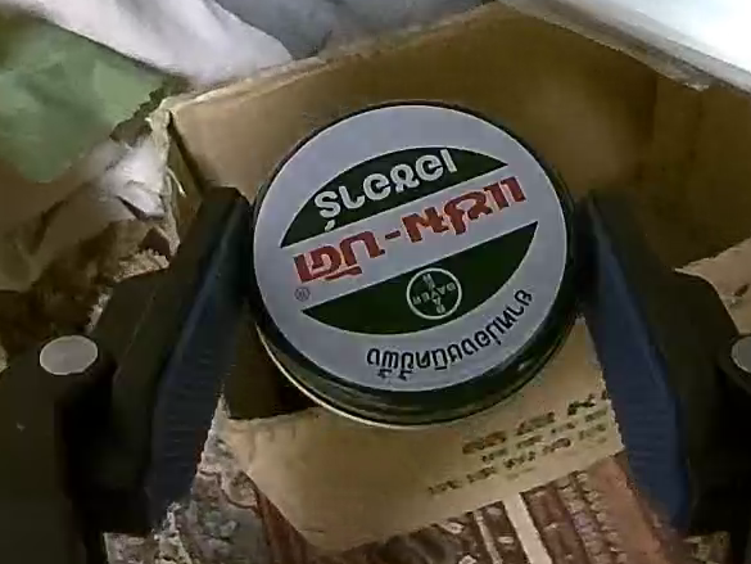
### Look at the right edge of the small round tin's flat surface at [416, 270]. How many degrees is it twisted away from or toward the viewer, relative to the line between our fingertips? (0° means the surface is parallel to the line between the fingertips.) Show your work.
Normal (right, down, forward): x=-0.03, y=-0.33, z=-0.94
Line between the fingertips: x=1.00, y=0.01, z=-0.03
Result: 0°

